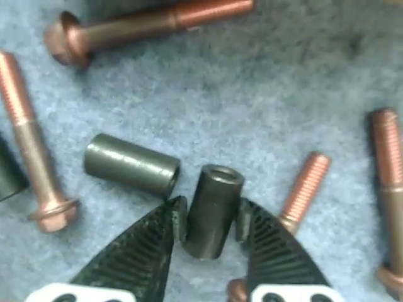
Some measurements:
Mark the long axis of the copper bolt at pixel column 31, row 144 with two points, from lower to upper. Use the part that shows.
column 61, row 228 and column 1, row 51
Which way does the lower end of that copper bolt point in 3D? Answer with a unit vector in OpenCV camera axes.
(0.28, 0.96, 0.08)
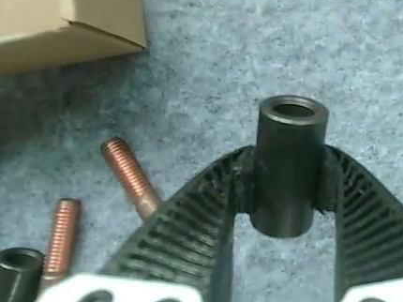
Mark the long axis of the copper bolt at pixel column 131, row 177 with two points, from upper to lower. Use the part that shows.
column 108, row 140 and column 153, row 213
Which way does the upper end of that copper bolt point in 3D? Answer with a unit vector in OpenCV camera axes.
(-0.54, -0.83, 0.14)
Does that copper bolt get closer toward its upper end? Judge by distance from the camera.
no
